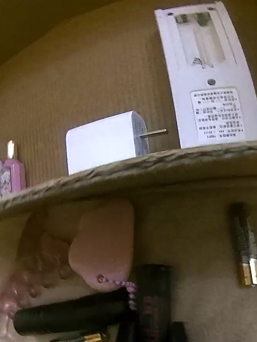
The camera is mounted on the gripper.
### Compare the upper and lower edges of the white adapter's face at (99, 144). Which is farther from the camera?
The upper edge

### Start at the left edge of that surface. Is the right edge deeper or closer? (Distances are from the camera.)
Closer

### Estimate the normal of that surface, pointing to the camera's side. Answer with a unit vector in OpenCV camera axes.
(-0.37, -0.19, -0.91)

